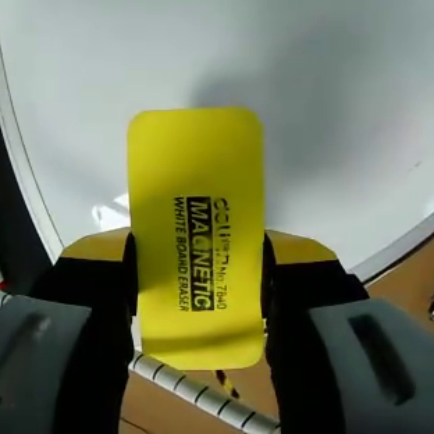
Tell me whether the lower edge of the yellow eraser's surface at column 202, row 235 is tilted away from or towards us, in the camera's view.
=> away from us
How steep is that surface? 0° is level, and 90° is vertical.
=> 7°
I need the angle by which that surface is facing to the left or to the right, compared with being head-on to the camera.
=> 0°
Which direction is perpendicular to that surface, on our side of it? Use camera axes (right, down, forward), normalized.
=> [0.05, 0.17, -0.98]
